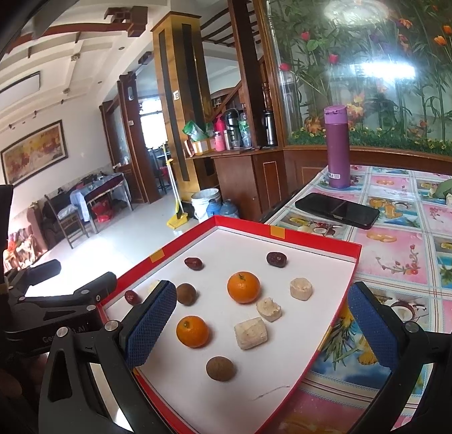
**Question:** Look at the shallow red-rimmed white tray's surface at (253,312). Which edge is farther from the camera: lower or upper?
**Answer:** Upper

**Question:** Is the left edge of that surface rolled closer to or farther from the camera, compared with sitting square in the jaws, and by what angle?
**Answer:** Farther by 8 deg

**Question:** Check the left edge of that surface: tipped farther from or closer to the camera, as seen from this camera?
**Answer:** Farther

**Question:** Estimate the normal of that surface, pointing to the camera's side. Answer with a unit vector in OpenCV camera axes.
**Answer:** (-0.21, -0.89, -0.41)

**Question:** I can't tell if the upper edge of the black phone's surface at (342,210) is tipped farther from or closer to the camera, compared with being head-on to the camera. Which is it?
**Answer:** Farther

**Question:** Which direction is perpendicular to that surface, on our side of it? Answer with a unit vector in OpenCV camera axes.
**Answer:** (-0.21, -0.87, -0.45)

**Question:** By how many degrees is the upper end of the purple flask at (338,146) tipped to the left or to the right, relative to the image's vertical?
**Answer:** Left by 4 deg

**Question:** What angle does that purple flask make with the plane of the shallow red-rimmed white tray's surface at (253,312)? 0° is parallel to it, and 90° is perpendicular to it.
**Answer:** 88 deg

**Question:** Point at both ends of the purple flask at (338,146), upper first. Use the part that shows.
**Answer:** (334,105) and (340,188)

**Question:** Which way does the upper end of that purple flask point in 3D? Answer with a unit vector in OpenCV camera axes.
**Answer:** (-0.23, -0.89, -0.39)

